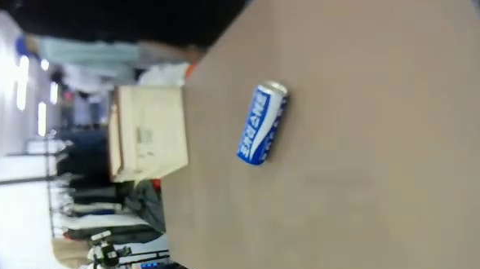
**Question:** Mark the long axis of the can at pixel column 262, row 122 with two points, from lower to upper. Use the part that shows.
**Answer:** column 248, row 163 and column 277, row 82

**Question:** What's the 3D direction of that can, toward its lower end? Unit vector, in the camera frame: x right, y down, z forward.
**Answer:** [-0.28, 0.87, 0.41]

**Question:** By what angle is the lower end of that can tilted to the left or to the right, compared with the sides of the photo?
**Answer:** left by 20 degrees

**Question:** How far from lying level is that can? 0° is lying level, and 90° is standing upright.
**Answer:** 2 degrees

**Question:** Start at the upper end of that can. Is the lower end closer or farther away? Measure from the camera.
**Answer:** farther away

